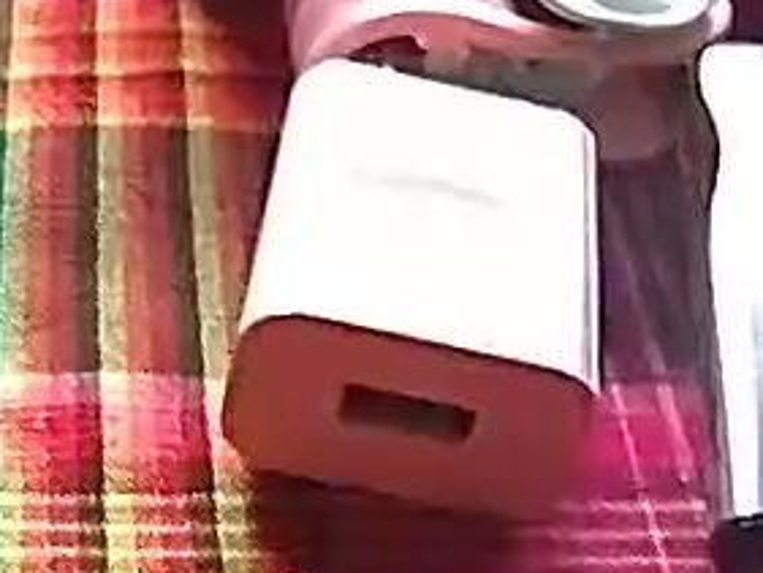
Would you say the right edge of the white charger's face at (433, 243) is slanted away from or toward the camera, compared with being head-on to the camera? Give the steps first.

Normal (right, down, forward): (0.17, -0.71, -0.68)
Result: Away

